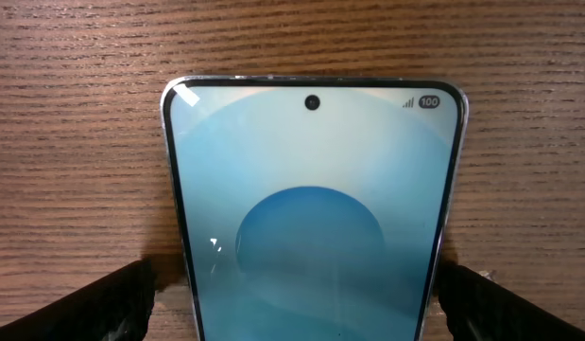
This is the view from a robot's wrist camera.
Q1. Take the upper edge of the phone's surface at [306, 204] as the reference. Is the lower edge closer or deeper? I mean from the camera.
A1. deeper

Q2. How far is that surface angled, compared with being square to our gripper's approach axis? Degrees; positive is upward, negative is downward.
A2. 5

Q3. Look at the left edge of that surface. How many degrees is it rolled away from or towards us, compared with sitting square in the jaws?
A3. 1° towards us

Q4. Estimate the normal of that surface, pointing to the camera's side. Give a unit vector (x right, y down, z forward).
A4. [-0.02, 0.35, -0.93]

